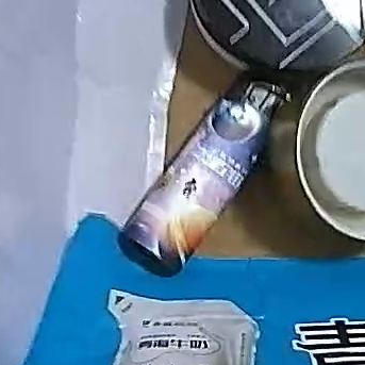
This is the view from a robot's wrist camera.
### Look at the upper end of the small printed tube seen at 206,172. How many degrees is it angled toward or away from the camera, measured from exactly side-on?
away by 6°

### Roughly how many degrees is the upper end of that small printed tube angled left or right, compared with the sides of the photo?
right by 35°

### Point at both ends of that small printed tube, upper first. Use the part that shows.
269,79 and 141,265

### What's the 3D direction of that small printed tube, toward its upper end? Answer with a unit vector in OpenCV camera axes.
x=0.57, y=-0.82, z=0.07

